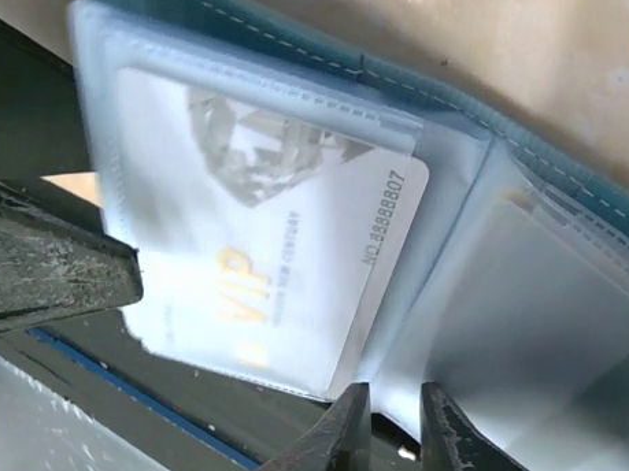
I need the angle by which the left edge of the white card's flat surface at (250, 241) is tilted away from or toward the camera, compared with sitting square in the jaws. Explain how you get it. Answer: Normal (right, down, forward): x=-0.27, y=0.63, z=-0.73
Line between the fingertips: x=0.99, y=0.00, z=-0.15
Result: Away by 9°
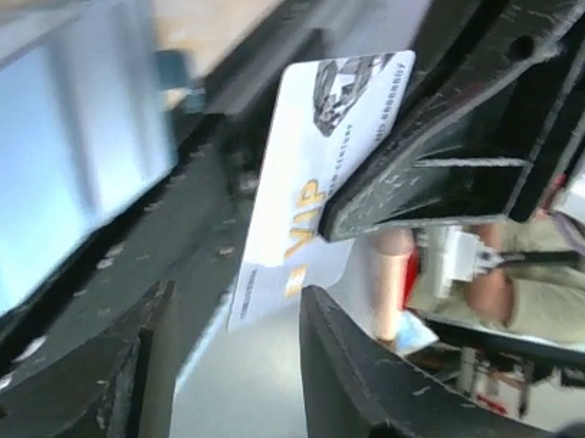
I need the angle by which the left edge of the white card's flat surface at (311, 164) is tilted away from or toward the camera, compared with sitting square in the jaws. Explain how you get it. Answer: Normal (right, down, forward): x=0.66, y=0.47, z=-0.58
Line between the fingertips: x=1.00, y=0.00, z=0.09
Result: Toward by 37°
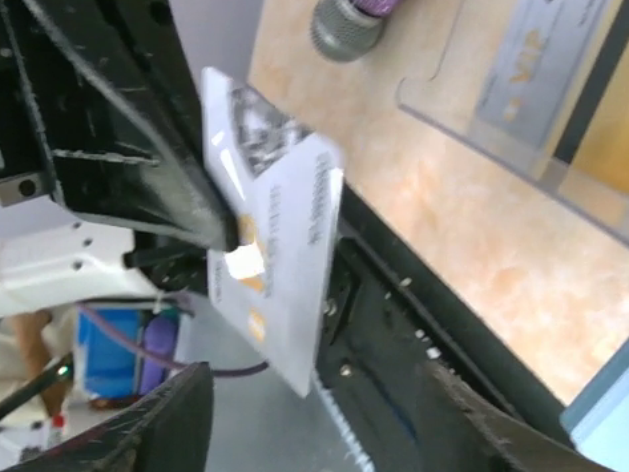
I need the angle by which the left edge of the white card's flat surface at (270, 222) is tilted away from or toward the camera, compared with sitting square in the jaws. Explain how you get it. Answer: Normal (right, down, forward): x=-0.76, y=0.34, z=-0.56
Line between the fingertips: x=1.00, y=0.01, z=-0.01
Result: Away by 48°
